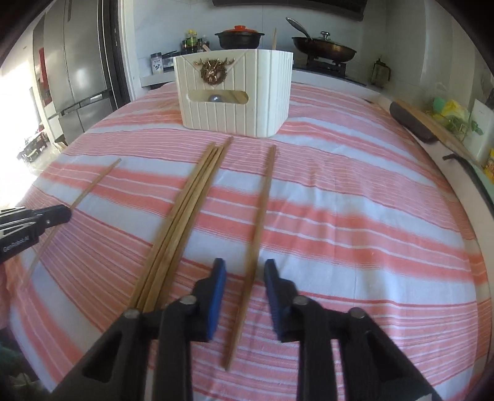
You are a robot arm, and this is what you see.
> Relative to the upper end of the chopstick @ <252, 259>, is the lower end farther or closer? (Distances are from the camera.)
Closer
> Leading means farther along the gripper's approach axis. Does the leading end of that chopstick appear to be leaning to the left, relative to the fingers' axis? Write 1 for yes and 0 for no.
0
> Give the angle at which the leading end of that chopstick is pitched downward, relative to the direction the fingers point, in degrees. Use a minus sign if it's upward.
-35
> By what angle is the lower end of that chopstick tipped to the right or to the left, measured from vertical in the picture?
Left by 11°
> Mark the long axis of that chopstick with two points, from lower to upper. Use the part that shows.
<228, 370> and <273, 145>
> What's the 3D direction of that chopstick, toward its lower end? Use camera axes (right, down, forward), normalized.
x=-0.19, y=0.70, z=-0.69
